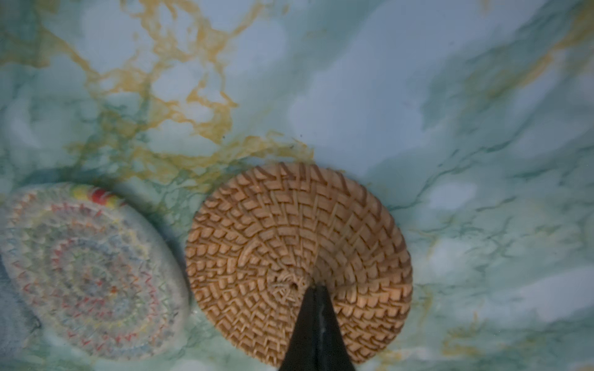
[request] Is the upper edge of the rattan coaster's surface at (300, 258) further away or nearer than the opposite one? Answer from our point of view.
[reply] nearer
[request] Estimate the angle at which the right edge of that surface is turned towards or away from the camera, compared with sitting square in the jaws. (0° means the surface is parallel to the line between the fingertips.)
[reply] towards by 7°
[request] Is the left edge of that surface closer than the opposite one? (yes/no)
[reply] no
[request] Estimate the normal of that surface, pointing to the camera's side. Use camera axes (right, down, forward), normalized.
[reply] [-0.18, 0.27, -0.95]
